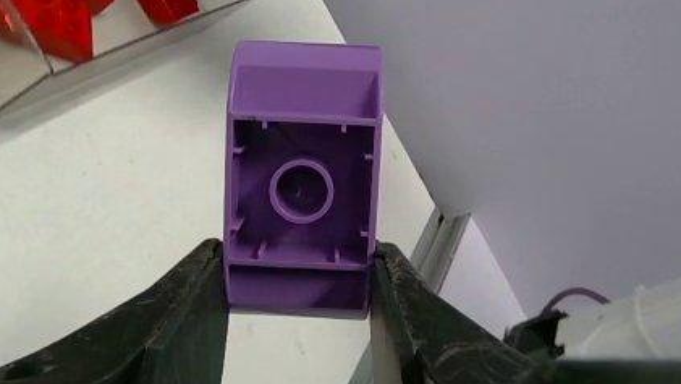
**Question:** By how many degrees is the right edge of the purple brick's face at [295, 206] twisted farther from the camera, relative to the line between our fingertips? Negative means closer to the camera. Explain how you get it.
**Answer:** Normal (right, down, forward): [0.01, 0.12, -0.99]
Line between the fingertips: [1.00, 0.00, 0.02]
Result: 0

